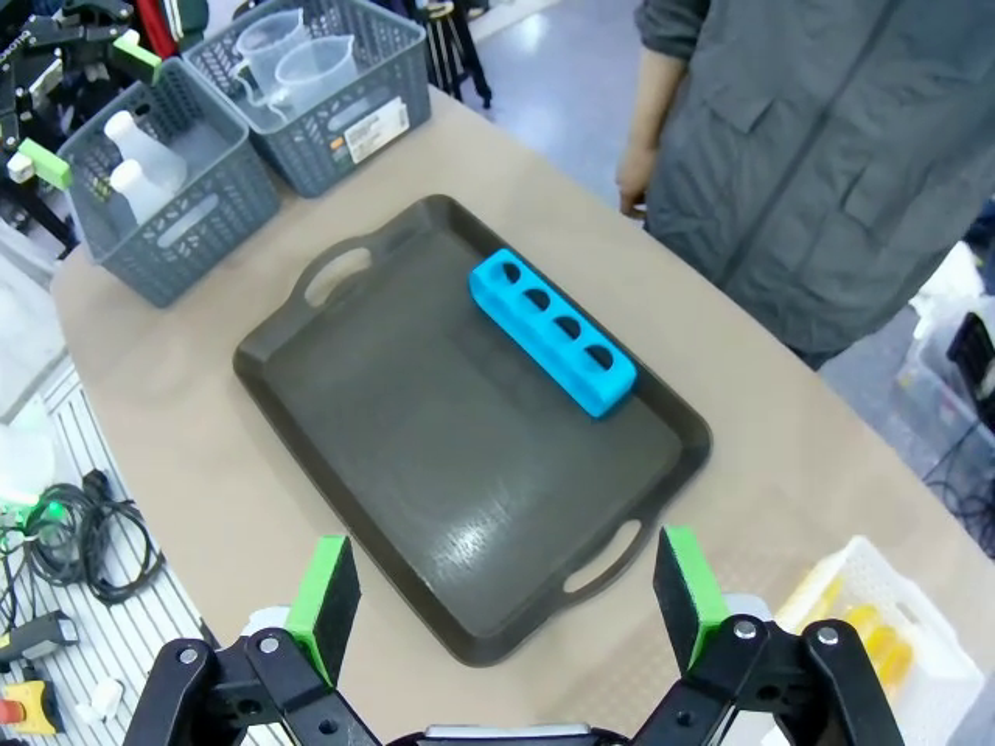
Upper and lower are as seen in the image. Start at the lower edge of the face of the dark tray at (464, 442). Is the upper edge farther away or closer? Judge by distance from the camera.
Farther away
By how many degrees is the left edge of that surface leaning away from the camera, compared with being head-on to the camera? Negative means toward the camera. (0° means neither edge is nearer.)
9
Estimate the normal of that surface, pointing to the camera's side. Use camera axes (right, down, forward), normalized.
[-0.09, -0.38, -0.92]
